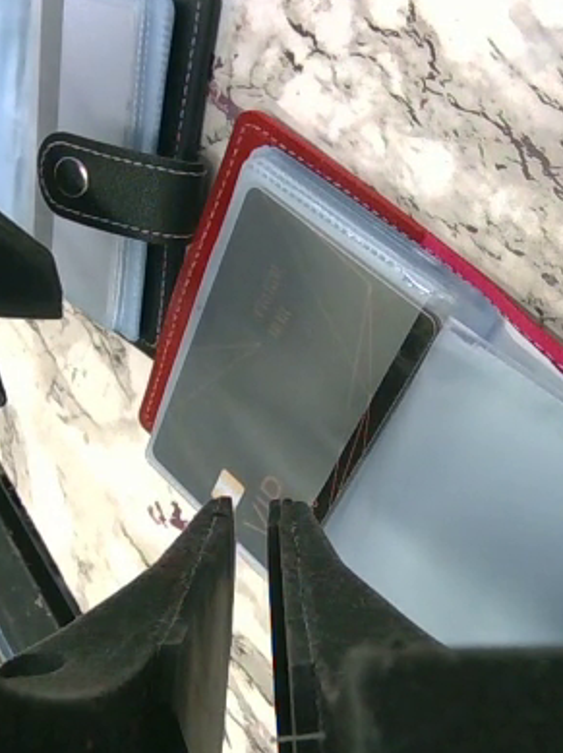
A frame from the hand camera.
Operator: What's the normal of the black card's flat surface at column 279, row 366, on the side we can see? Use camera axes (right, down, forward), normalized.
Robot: [-0.63, 0.24, -0.74]
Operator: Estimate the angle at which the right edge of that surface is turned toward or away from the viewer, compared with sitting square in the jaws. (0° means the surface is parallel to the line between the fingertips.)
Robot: toward the viewer by 38 degrees
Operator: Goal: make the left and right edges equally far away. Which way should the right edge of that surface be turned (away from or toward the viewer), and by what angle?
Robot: turn it away from the viewer by 40 degrees
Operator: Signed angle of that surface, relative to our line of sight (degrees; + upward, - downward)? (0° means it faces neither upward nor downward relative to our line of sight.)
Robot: -17
